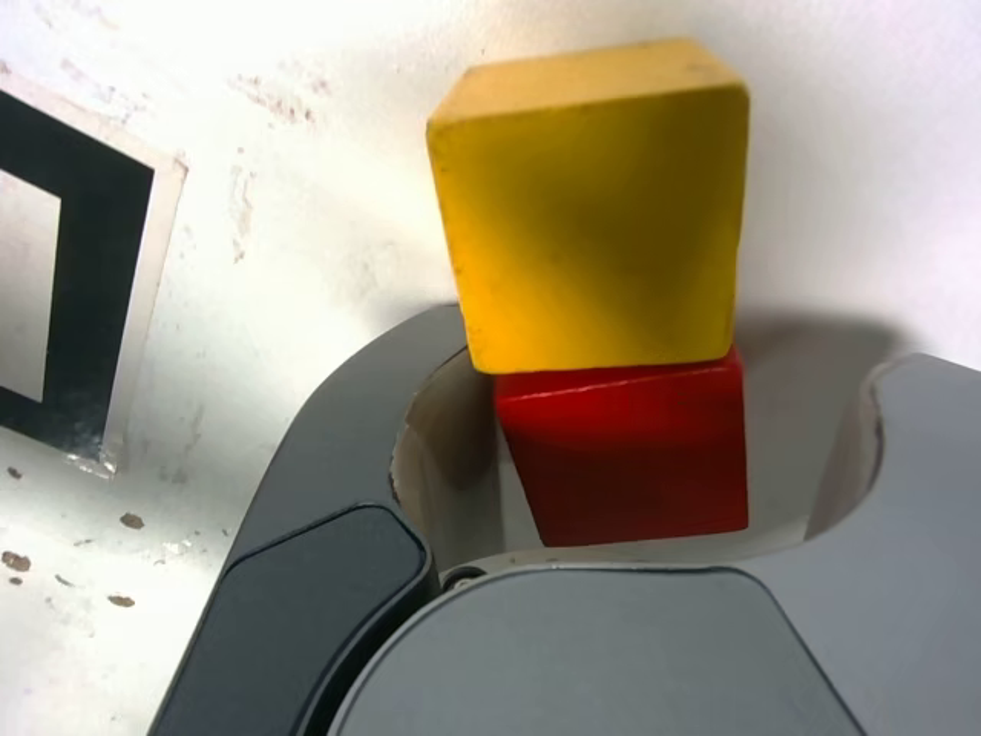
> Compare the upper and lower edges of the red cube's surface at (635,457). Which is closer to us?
Upper.
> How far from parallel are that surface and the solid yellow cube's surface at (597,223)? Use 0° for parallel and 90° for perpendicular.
1°.
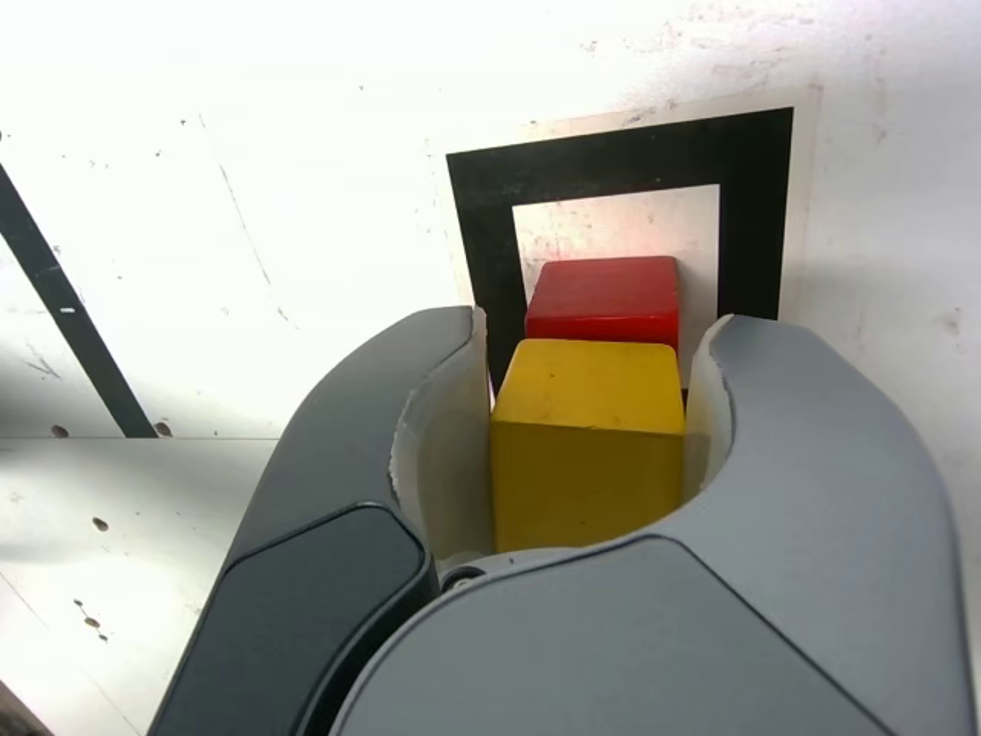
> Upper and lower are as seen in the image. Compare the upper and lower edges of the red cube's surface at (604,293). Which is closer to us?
Lower.
